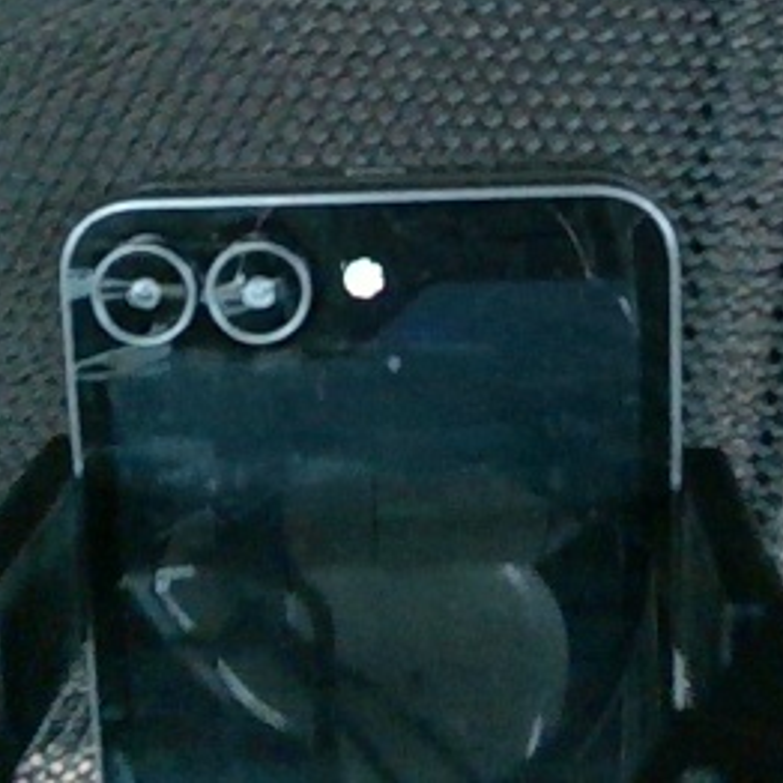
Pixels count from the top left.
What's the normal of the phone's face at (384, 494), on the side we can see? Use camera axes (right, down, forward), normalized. (-0.02, 0.39, -0.92)
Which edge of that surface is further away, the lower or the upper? lower
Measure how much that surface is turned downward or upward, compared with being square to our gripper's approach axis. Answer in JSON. {"direction": "down", "degrees": 1}
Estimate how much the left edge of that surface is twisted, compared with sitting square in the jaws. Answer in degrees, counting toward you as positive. 2
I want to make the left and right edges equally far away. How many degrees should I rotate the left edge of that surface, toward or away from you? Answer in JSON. {"turn": "toward", "degrees": 1}
